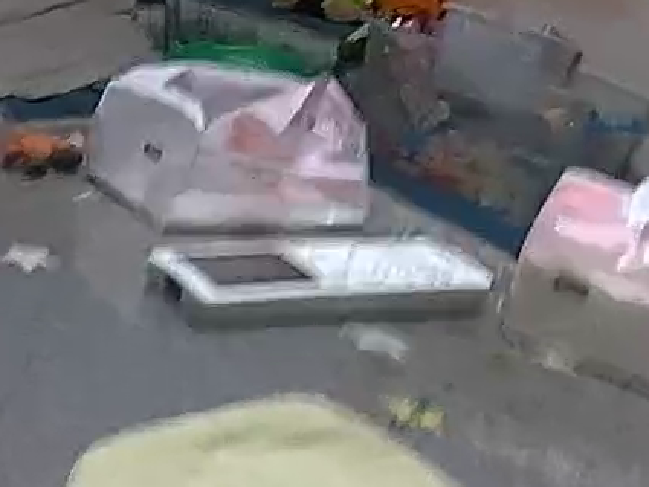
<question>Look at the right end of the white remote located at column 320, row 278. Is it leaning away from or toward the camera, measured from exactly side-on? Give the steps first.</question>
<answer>Ends: right column 493, row 276; left column 146, row 285
Axis, left to right (right, down, forward): x=0.80, y=-0.01, z=0.61
Result: Away from the camera</answer>
